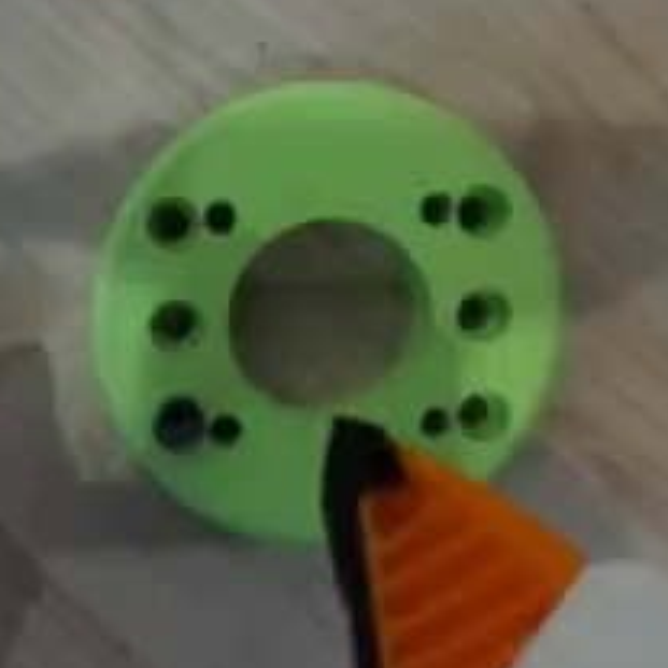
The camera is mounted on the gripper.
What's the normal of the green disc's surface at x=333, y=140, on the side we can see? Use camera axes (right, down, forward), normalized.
(0.15, 0.09, -0.99)

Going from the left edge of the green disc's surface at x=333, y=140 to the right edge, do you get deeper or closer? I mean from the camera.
deeper

